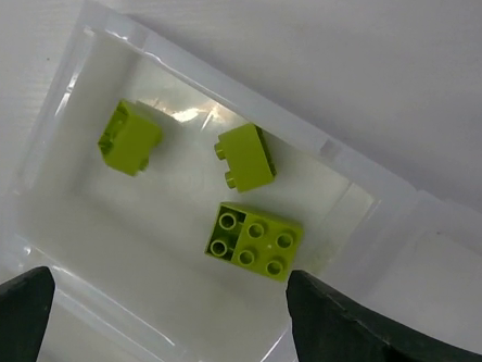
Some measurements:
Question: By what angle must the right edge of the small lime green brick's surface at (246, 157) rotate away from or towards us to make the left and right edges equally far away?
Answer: Turn it 8 deg away from us

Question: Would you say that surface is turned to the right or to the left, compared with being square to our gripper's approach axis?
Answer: To the left

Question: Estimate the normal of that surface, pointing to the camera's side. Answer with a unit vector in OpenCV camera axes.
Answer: x=-0.15, y=0.08, z=-0.99

